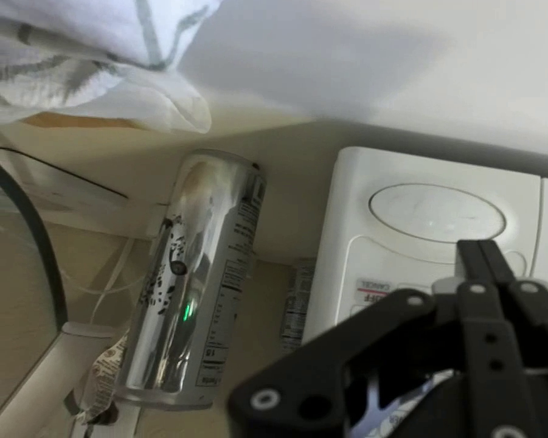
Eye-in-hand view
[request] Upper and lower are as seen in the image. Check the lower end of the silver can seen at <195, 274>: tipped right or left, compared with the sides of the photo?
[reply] left
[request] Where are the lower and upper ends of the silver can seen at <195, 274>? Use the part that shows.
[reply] <162, 410> and <224, 152>
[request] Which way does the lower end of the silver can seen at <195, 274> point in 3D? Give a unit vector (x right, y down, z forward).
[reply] [-0.18, 0.95, -0.24]
